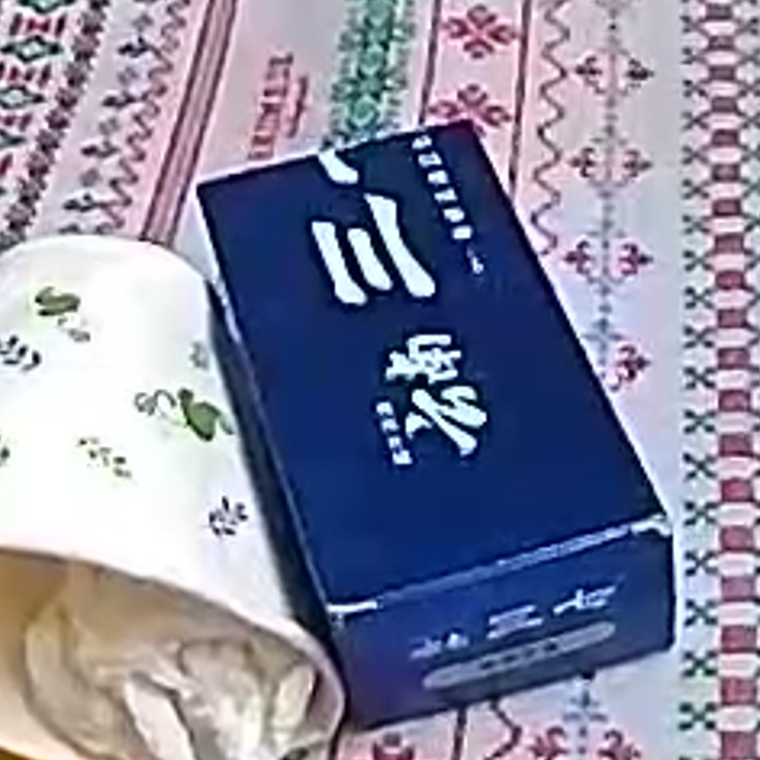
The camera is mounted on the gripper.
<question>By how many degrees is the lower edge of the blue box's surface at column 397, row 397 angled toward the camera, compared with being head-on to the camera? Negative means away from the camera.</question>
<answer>40</answer>
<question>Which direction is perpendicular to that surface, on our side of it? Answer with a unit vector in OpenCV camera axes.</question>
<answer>[-0.09, -0.64, -0.76]</answer>
